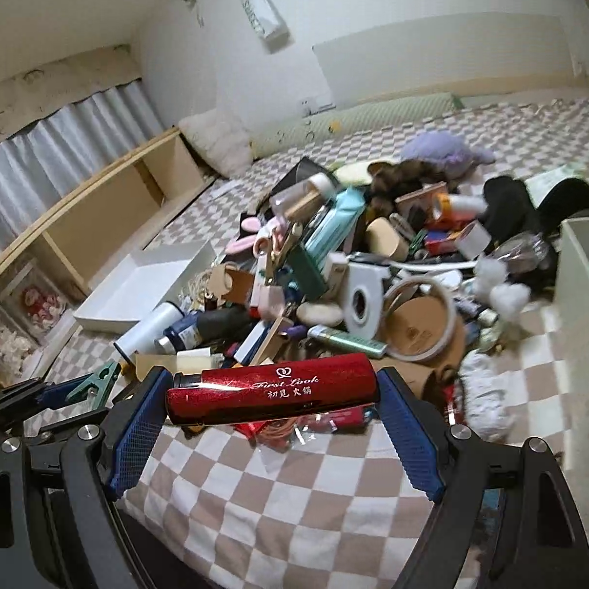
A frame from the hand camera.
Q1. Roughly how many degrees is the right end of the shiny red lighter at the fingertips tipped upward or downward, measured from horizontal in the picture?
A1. up by 7°

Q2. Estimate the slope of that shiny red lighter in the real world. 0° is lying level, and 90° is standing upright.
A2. 21°

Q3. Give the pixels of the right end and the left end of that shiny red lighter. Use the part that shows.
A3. (376,376) and (165,403)

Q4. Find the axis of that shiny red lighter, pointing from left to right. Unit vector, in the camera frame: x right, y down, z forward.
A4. [0.98, -0.12, 0.14]

